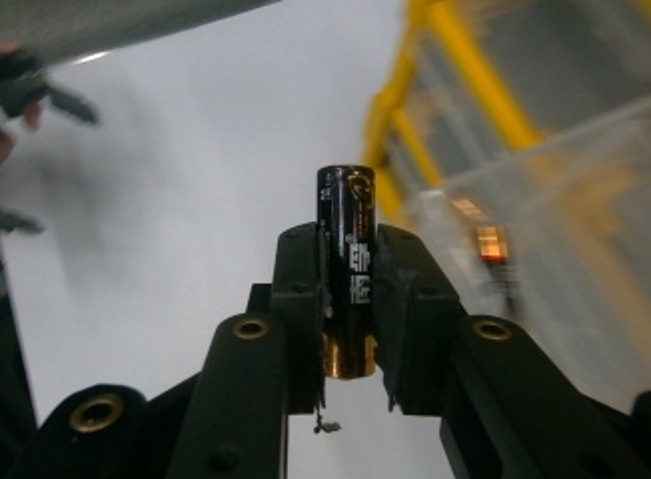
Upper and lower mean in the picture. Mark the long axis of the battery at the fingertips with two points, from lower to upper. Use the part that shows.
column 348, row 378 and column 345, row 166
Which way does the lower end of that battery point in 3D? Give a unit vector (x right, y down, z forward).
x=0.02, y=1.00, z=0.06
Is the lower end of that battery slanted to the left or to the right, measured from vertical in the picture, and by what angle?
To the right by 1°.
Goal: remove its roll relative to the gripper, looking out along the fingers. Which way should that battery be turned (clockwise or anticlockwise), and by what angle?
Turn it clockwise by 1°.
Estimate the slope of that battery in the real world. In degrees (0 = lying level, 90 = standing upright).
22°.
